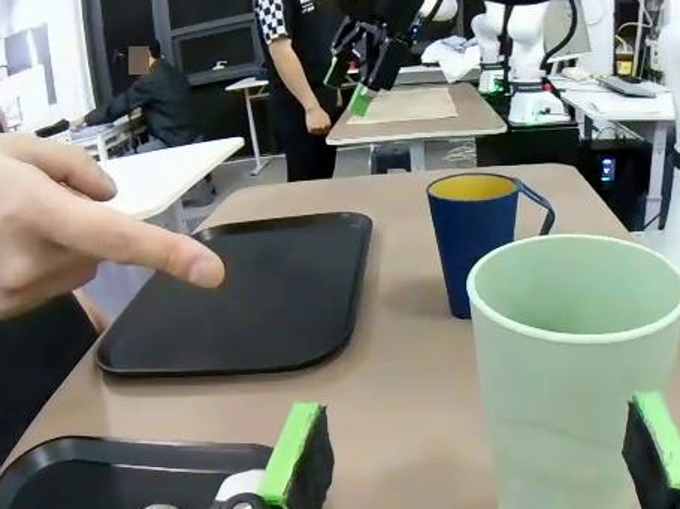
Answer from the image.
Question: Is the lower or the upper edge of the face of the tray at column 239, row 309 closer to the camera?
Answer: the lower edge

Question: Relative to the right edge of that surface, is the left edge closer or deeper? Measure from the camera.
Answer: deeper

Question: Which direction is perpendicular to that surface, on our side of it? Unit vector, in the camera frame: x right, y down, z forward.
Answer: [-0.14, -0.90, -0.40]

